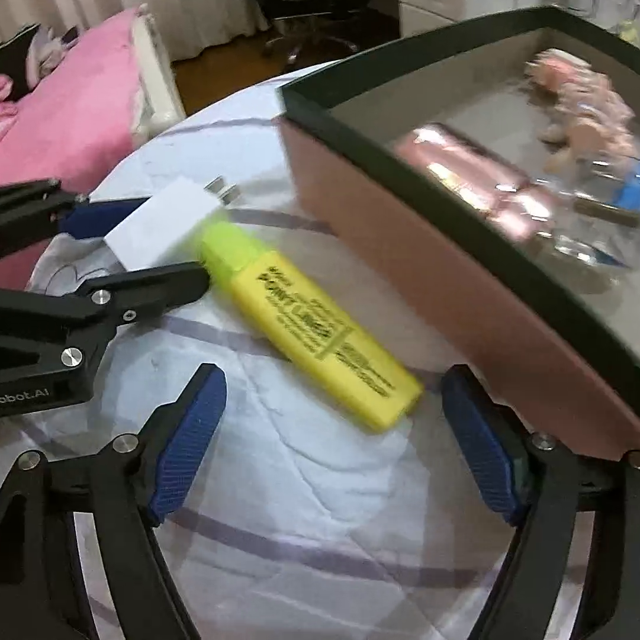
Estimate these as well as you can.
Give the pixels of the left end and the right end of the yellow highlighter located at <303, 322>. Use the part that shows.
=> <205, 224> and <403, 415>
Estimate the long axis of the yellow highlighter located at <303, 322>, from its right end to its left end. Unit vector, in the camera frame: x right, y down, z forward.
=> x=-0.69, y=-0.65, z=0.33
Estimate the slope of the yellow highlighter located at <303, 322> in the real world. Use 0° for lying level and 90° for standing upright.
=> 3 degrees.
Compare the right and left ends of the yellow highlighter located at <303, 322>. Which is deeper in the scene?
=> Left.
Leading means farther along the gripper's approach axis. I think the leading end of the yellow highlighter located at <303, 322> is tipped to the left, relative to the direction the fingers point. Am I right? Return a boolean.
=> True
